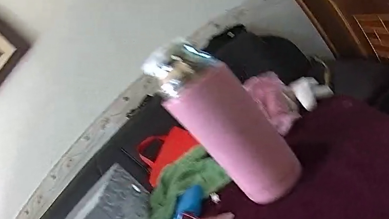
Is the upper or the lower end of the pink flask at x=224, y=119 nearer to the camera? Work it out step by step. Ends: lower x=283, y=195; upper x=160, y=48
Axis, upper to lower (right, down, forward): x=0.64, y=0.76, z=0.12
Result: Upper
